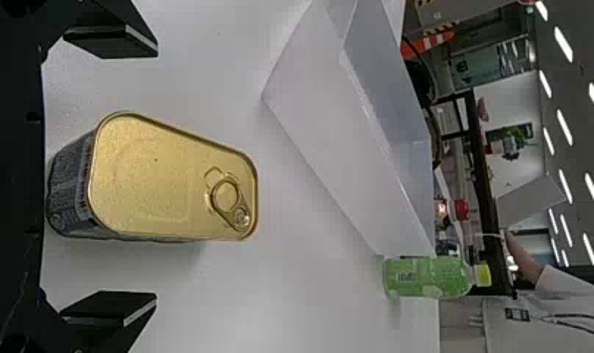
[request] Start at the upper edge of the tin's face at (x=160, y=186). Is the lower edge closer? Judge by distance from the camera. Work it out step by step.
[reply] Normal (right, down, forward): x=0.82, y=-0.18, z=-0.54
Result: Yes.
